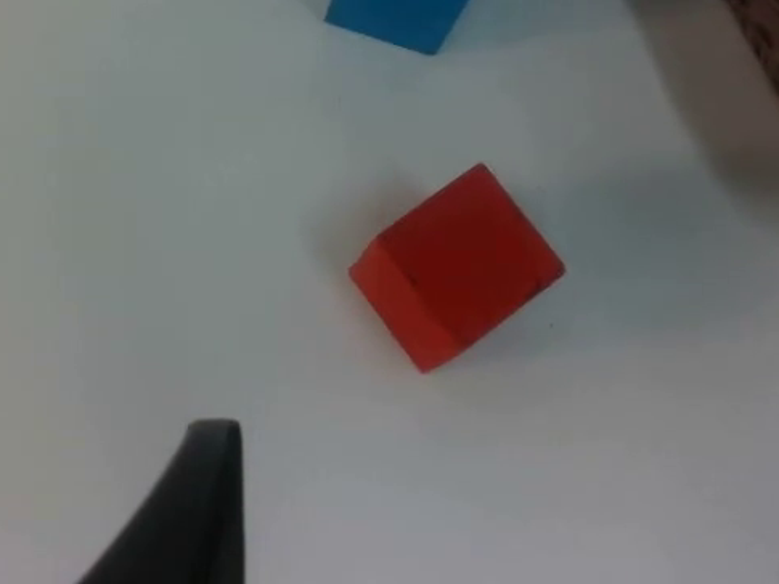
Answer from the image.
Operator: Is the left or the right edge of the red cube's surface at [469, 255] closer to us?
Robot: Left.
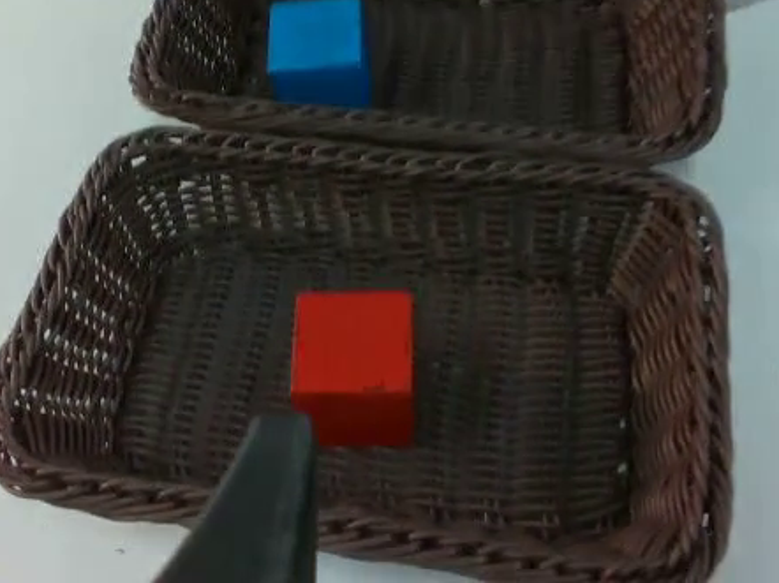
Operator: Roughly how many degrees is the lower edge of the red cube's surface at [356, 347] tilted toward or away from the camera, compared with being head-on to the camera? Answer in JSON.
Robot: {"direction": "toward", "degrees": 30}
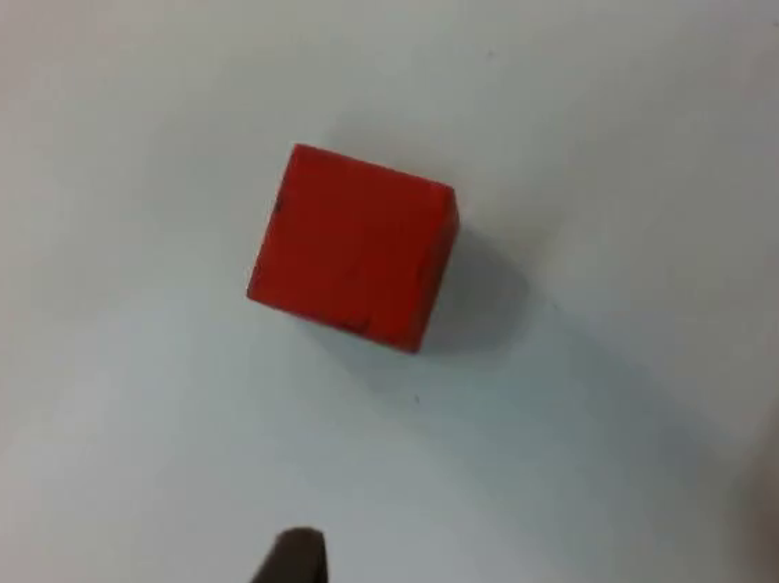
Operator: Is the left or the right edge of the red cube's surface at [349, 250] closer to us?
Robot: Right.
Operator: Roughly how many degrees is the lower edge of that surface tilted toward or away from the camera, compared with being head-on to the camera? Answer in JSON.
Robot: {"direction": "toward", "degrees": 11}
